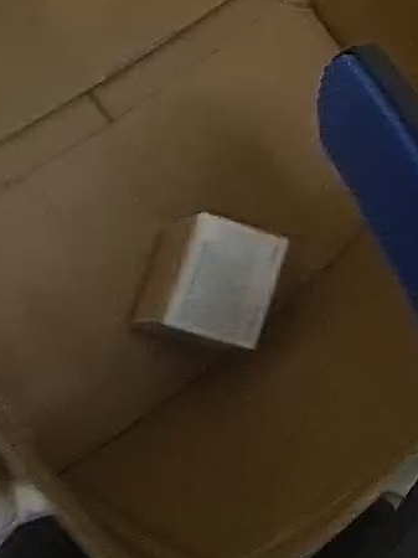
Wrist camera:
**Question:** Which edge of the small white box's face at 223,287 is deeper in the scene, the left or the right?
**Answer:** the right edge

